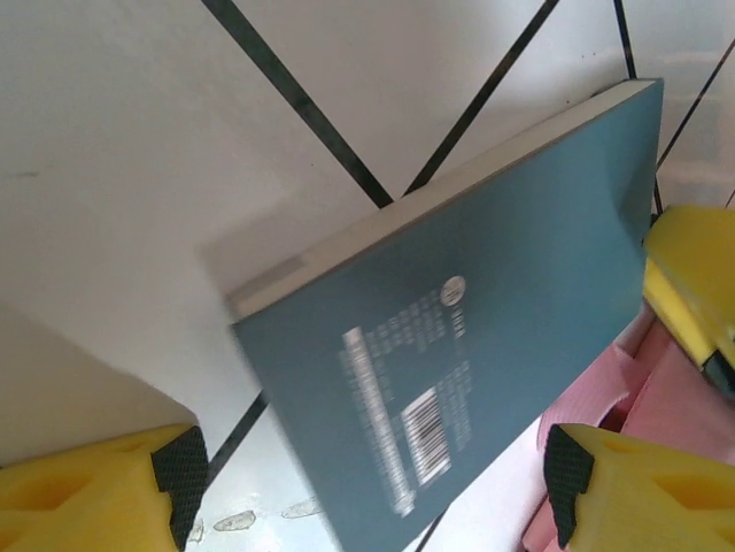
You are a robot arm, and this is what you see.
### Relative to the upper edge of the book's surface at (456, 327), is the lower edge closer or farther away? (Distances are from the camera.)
farther away

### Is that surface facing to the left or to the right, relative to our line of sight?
to the right

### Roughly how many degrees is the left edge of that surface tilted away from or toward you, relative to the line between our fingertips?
toward me by 37 deg

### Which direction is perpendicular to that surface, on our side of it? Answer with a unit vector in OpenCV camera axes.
(0.59, 0.29, -0.75)

